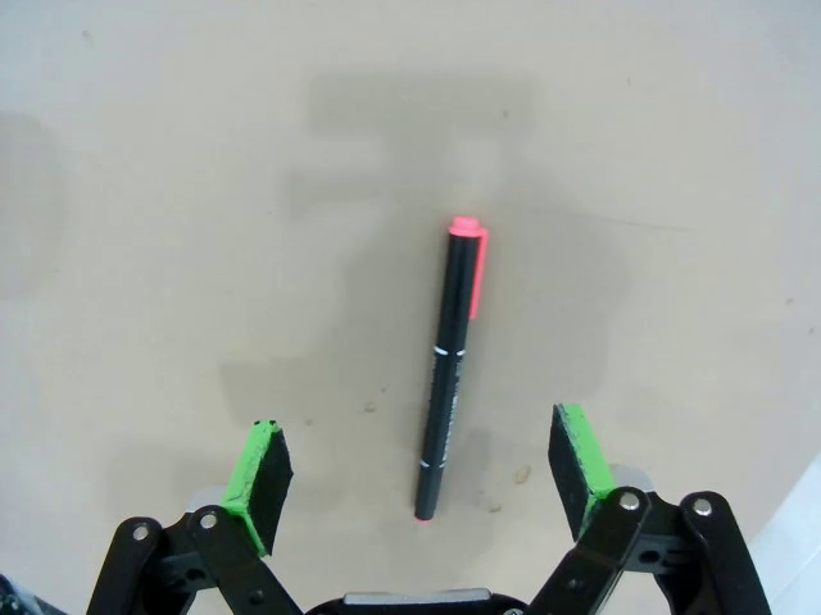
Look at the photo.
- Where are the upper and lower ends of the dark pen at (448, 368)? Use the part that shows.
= (470, 216) and (422, 520)
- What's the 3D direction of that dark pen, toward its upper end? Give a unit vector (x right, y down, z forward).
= (0.11, -0.94, -0.34)
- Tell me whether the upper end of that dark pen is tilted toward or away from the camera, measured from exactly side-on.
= Toward the camera.
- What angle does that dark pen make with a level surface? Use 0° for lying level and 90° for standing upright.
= 2 degrees.
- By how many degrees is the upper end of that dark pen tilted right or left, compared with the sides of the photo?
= 9 degrees right.
